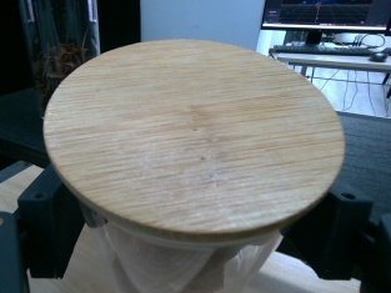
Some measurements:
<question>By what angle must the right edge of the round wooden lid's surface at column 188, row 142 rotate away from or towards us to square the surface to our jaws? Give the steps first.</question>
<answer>Normal (right, down, forward): [0.12, -0.70, -0.71]
Line between the fingertips: [0.99, 0.01, 0.15]
Result: Turn it towards us by 1 degree.</answer>
